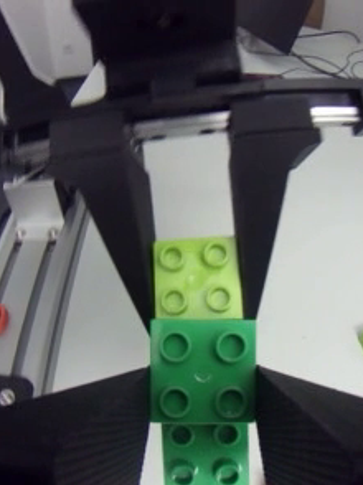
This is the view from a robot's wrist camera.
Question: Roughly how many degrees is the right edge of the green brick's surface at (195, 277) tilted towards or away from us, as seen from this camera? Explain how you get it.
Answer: Normal (right, down, forward): (-0.09, -0.31, -0.95)
Result: Towards by 3°

